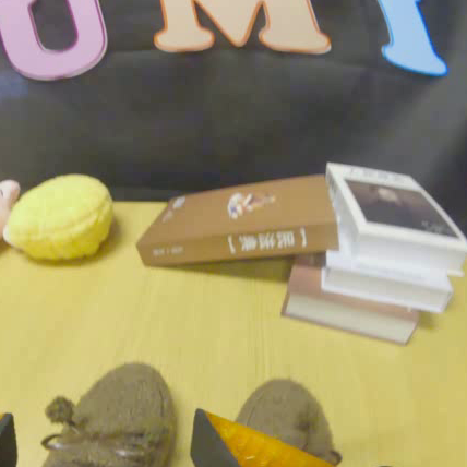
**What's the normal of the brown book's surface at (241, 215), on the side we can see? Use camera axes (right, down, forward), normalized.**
(-0.26, -0.85, -0.45)

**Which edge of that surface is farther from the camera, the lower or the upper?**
The upper edge

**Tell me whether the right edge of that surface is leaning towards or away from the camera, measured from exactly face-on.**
Towards the camera

